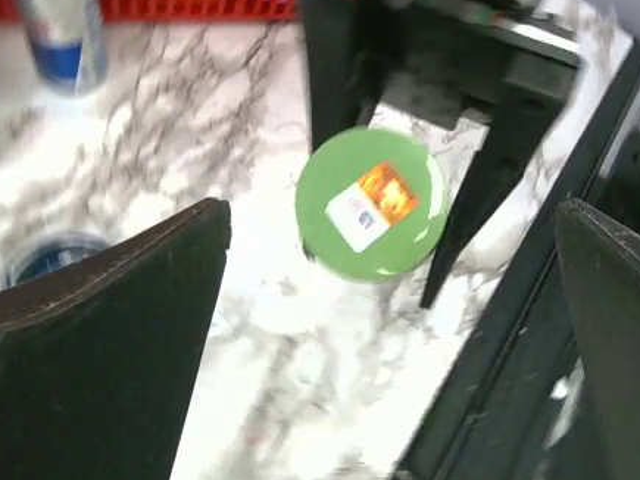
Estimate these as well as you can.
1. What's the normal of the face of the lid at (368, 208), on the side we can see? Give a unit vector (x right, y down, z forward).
(-0.19, -0.04, -0.98)
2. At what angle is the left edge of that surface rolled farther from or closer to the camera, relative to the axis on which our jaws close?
farther from the camera by 2 degrees
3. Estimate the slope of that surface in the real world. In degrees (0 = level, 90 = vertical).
29 degrees
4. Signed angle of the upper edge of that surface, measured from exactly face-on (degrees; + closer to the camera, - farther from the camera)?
-5
